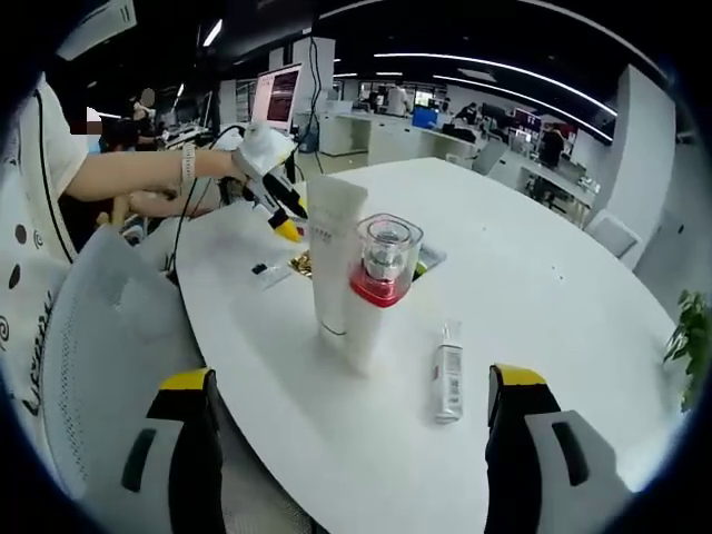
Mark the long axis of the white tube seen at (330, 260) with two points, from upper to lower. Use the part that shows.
(335, 176) and (328, 345)
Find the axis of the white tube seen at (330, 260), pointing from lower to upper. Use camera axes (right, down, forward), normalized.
x=0.10, y=-0.80, z=-0.60
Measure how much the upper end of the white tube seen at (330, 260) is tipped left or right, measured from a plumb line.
Right by 2°
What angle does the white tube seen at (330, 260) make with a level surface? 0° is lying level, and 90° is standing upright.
86°
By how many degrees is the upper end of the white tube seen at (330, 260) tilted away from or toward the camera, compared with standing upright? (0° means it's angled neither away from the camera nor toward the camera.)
Away from the camera by 3°
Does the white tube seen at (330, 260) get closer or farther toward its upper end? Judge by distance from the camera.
Closer
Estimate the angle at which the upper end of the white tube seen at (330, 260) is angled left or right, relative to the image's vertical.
Right by 2°
